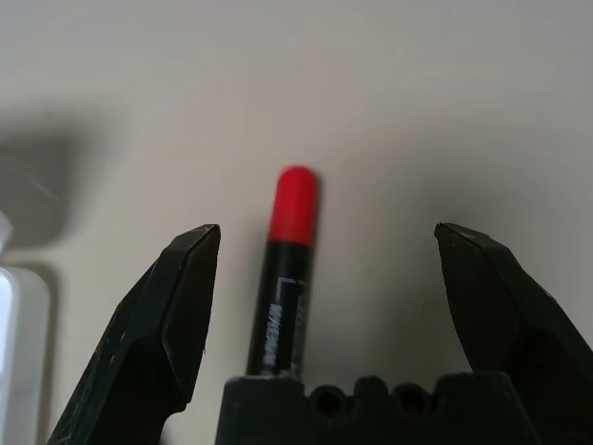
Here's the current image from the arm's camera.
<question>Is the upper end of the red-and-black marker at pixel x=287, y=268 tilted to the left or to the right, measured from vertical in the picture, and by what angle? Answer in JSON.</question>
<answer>{"direction": "right", "degrees": 8}</answer>
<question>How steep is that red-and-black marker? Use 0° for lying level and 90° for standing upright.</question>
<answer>1°</answer>
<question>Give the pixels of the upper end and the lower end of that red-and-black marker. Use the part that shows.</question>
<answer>x=301, y=166 and x=271, y=377</answer>
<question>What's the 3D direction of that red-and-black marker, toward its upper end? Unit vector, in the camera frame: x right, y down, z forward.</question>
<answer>x=0.13, y=-0.97, z=0.22</answer>
